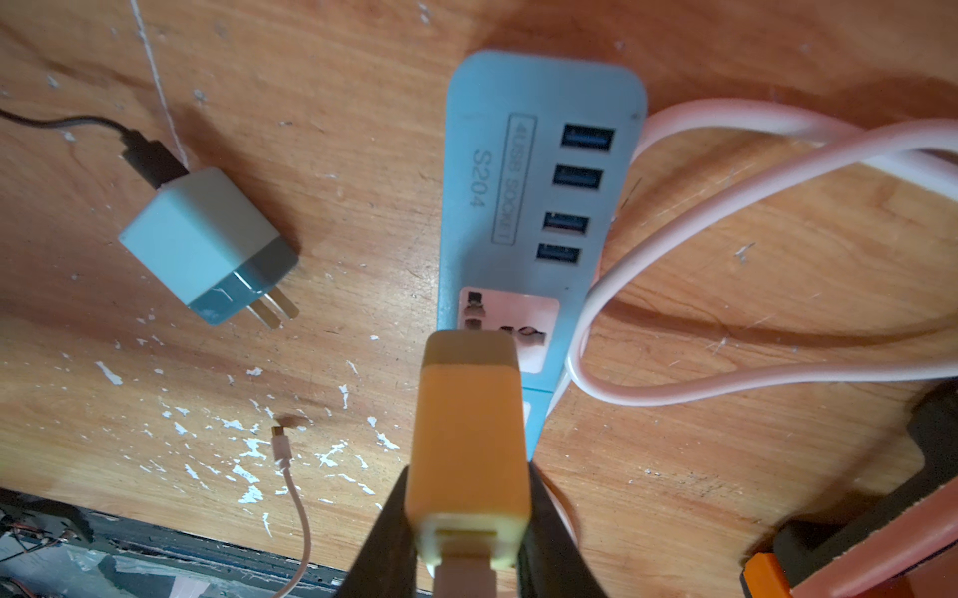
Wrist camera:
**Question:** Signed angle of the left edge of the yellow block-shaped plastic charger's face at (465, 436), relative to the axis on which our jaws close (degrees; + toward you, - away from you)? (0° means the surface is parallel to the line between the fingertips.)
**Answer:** -4

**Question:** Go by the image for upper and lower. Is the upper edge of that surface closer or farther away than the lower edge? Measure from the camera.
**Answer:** Farther away.

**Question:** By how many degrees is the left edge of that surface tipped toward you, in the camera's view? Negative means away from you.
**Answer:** -4

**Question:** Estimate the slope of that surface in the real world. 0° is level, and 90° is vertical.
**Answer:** 74 deg.

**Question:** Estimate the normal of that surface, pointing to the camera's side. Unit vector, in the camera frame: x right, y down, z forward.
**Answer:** [-0.04, -0.63, -0.78]

